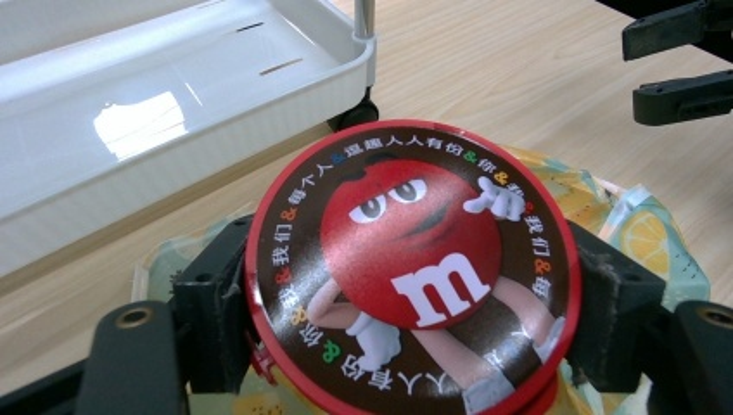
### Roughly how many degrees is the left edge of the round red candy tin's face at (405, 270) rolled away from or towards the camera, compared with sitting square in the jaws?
0 degrees

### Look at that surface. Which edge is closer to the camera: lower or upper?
Lower

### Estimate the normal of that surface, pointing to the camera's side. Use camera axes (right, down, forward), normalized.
[0.01, -0.48, -0.88]

